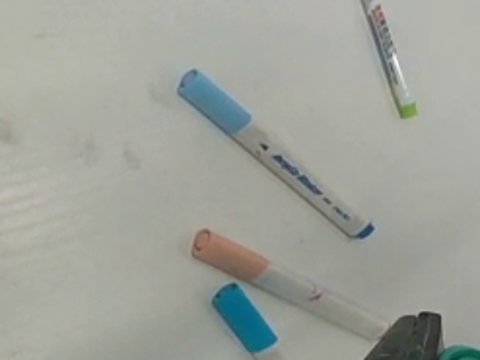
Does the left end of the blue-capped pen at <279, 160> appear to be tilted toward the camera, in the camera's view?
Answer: yep
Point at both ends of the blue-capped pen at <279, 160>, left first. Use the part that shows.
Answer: <184, 75> and <366, 238>
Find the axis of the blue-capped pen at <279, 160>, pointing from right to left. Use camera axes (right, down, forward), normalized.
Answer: x=-0.67, y=-0.57, z=-0.48
